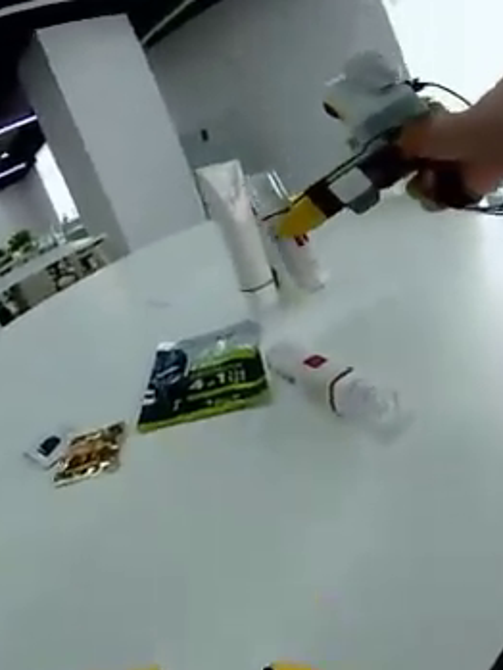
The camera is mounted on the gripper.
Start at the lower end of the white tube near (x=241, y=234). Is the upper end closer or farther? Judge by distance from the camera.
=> closer
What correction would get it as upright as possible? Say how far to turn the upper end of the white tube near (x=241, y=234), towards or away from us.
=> turn it 1 degree towards us
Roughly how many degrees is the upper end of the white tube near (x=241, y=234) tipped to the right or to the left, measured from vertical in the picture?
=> 19 degrees left
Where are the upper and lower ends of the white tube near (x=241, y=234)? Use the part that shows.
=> (x=215, y=164) and (x=265, y=306)
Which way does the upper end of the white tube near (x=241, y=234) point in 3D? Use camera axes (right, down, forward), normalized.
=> (-0.27, -0.88, -0.39)
